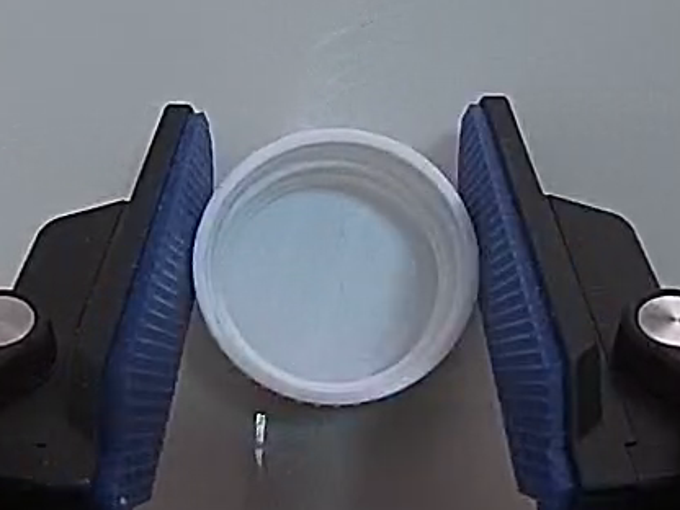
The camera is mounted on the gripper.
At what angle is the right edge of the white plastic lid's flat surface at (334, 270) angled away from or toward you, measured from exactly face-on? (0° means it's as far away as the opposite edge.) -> 2 deg toward
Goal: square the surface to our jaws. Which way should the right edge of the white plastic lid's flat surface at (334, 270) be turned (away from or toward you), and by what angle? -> turn it 3 deg away from me
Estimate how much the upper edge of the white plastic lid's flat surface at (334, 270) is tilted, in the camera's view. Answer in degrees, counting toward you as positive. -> 0
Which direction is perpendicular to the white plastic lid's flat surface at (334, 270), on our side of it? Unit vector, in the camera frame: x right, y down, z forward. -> [-0.04, -0.01, -1.00]
